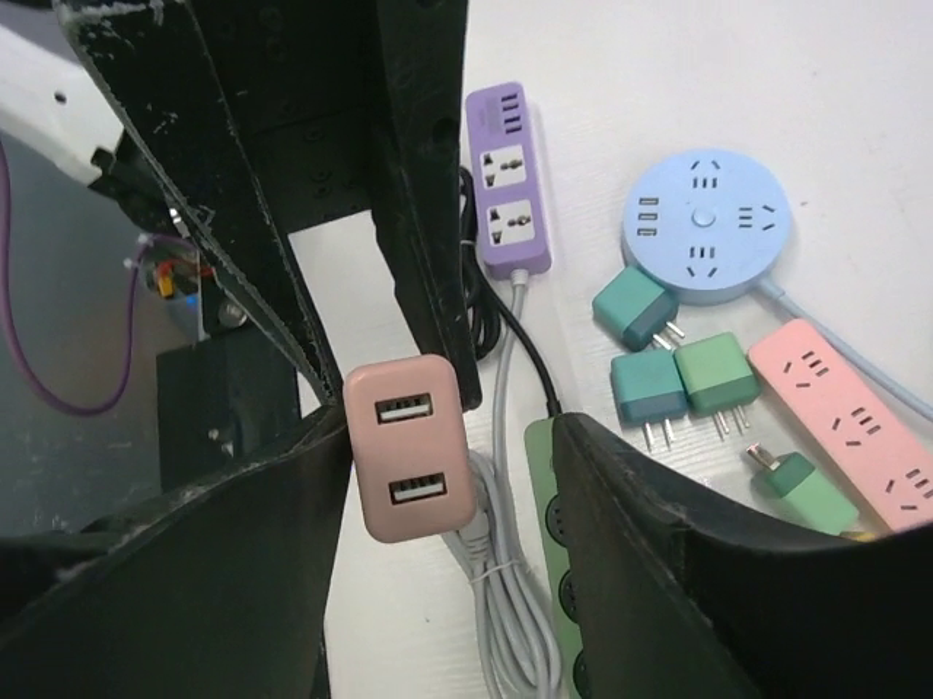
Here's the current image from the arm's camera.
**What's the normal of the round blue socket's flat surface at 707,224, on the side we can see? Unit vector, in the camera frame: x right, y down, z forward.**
[-0.25, -0.27, -0.93]

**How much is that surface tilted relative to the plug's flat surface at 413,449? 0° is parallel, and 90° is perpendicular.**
24 deg.

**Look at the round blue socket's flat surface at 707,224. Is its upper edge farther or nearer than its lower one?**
Farther.

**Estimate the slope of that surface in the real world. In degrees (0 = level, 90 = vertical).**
0 deg.

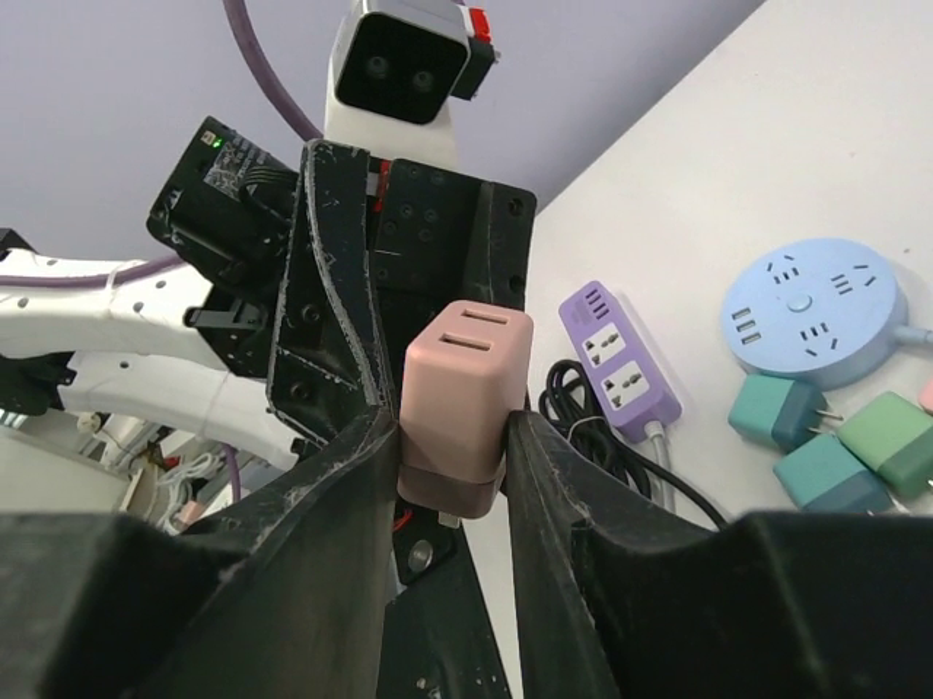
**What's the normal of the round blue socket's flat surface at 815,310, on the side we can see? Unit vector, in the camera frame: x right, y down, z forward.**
[-0.66, -0.49, -0.57]

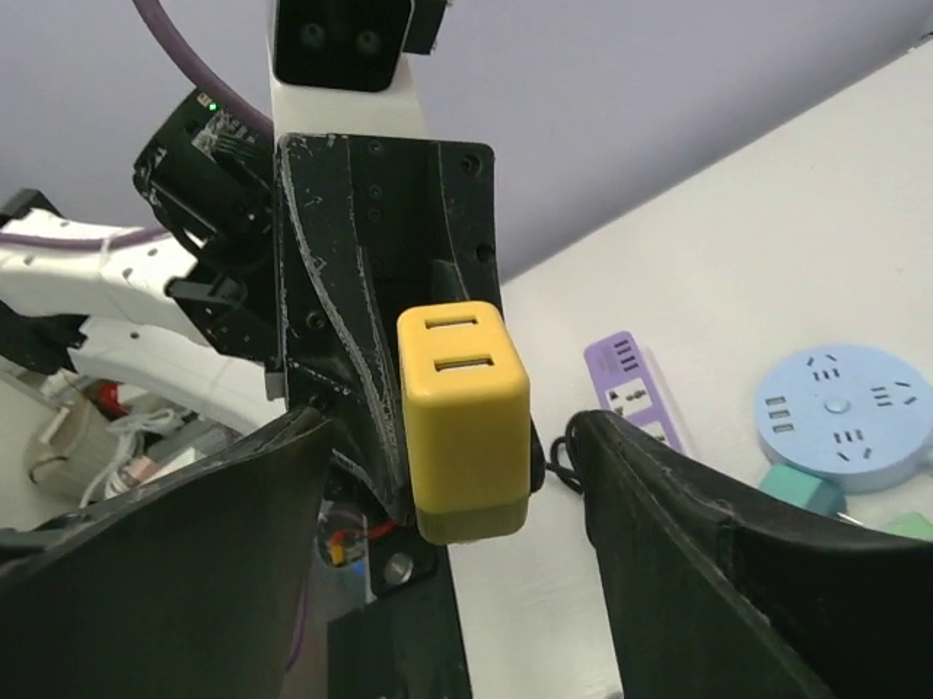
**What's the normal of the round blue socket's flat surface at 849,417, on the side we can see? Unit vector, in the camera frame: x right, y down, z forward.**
[-0.50, -0.61, -0.61]

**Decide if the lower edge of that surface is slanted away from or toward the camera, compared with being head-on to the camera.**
Toward the camera.

